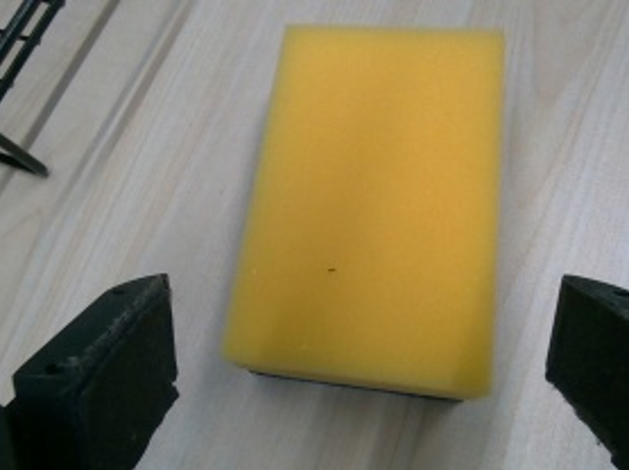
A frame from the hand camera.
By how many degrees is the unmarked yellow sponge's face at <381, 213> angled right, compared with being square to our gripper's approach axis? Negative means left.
-6

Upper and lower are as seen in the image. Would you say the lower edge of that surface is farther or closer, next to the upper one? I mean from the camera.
closer

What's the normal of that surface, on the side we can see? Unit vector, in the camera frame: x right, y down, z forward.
[-0.10, -0.37, -0.92]

